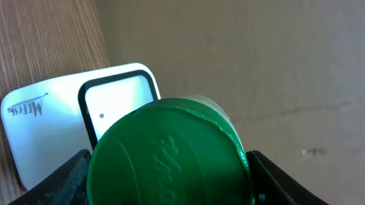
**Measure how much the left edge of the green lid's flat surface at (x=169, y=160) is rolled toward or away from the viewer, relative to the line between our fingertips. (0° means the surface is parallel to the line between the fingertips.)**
3 deg away from the viewer

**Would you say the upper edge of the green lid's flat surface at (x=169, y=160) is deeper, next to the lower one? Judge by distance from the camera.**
no

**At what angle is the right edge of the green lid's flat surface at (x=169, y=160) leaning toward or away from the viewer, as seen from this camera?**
5 deg toward the viewer

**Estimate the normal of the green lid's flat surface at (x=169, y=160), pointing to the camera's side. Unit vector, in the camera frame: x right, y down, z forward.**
x=-0.03, y=0.09, z=-1.00

